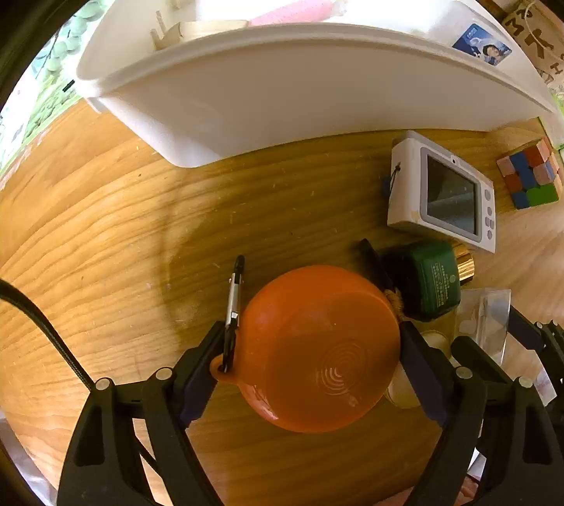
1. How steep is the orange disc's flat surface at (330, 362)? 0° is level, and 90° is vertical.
10°
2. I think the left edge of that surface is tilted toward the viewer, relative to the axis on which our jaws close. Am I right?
Yes
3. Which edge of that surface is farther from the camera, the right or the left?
Right
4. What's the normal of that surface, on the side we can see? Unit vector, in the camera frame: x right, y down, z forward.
(0.24, 0.00, -0.97)
